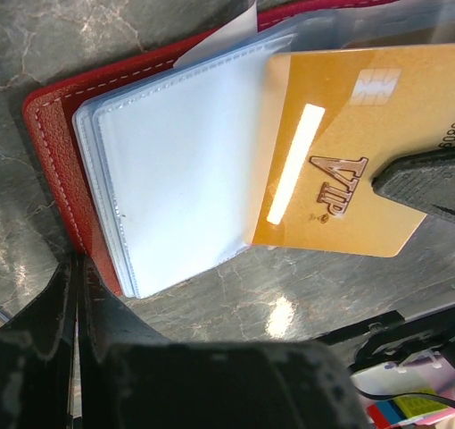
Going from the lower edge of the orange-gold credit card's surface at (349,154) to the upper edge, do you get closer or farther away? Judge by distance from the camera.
closer
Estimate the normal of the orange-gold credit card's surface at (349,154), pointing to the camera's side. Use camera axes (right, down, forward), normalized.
(-0.01, 0.73, -0.69)
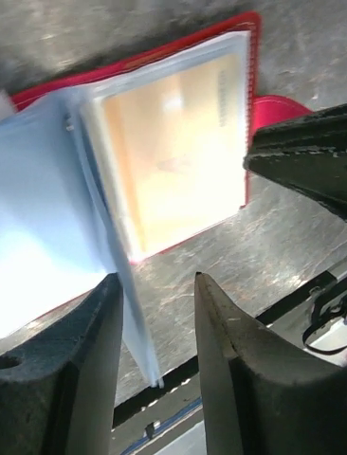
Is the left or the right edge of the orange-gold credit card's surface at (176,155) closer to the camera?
the left edge
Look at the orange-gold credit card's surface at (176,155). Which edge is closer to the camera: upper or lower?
the upper edge
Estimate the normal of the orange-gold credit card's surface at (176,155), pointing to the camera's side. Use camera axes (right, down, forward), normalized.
(0.50, 0.61, -0.61)
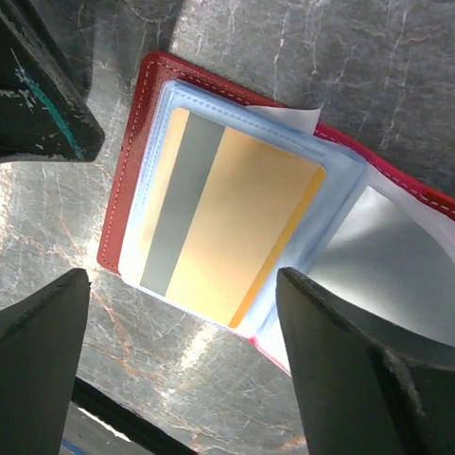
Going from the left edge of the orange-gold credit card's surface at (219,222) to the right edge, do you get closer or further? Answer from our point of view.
closer
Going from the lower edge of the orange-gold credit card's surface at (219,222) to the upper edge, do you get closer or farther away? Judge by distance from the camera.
closer
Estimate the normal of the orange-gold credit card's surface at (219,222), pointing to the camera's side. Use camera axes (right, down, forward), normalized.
(-0.27, 0.50, -0.82)
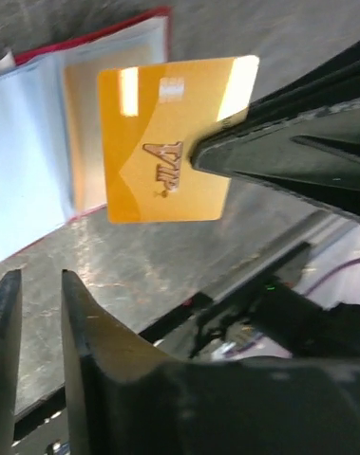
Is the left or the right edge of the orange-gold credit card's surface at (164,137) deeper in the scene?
the right edge
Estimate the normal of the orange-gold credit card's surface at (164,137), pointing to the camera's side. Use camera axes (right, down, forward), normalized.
(0.17, 0.65, -0.74)
